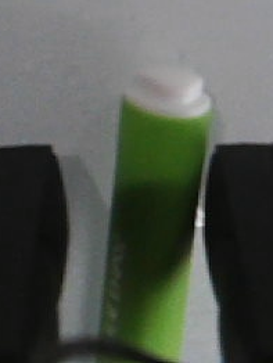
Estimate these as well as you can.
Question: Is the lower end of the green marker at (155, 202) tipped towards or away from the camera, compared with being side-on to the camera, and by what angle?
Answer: Away by 32 degrees

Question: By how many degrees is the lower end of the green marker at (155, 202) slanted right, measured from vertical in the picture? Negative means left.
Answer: -7

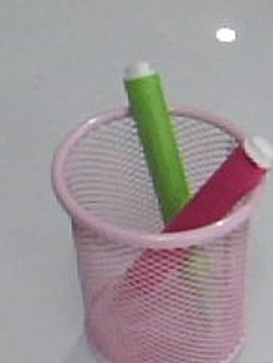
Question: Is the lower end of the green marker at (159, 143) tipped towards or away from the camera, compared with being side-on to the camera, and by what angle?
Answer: Away by 8 degrees

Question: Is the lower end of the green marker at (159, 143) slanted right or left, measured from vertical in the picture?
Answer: Right

